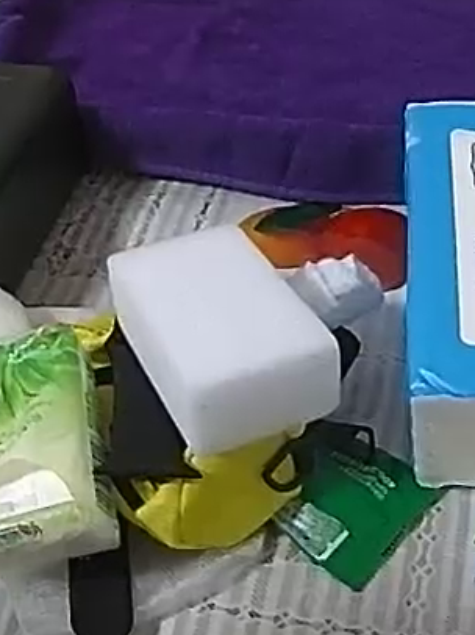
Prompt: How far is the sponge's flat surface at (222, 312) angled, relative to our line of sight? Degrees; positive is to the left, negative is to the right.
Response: 11

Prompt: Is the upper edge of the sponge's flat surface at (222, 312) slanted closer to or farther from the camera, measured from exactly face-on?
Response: farther

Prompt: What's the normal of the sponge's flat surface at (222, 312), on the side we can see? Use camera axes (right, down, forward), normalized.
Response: [-0.12, -0.73, -0.68]

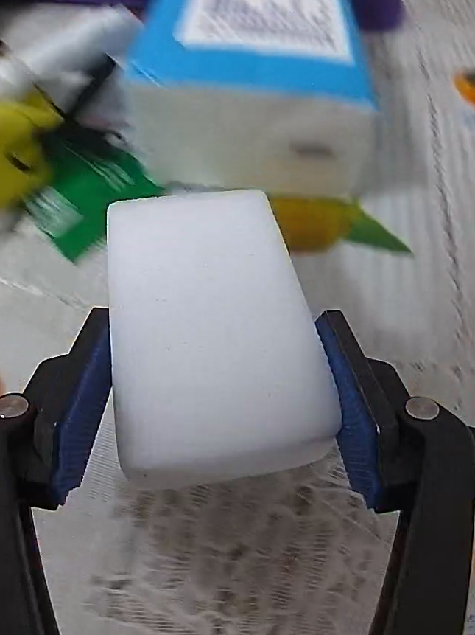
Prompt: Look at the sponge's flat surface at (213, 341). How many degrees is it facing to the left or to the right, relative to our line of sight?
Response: left by 3 deg

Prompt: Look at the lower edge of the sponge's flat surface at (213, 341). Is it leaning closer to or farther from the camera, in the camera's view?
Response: closer

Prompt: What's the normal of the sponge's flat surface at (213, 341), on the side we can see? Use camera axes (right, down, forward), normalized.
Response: [0.00, -0.52, -0.86]

